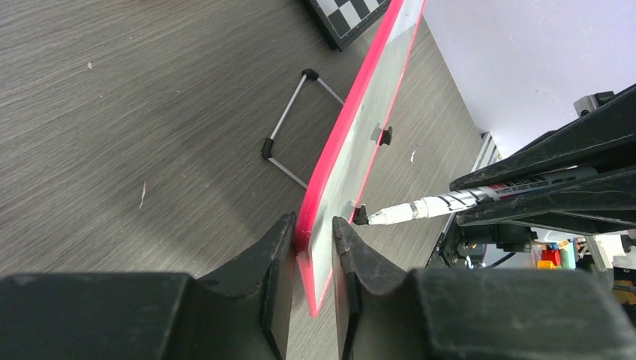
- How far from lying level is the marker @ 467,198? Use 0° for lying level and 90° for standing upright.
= 42 degrees
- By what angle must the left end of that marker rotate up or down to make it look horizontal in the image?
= Turn it up by 13 degrees
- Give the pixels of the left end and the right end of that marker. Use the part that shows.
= 367,221 and 596,169
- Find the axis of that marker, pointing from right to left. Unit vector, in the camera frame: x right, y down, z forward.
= x=-0.97, y=0.23, z=0.03
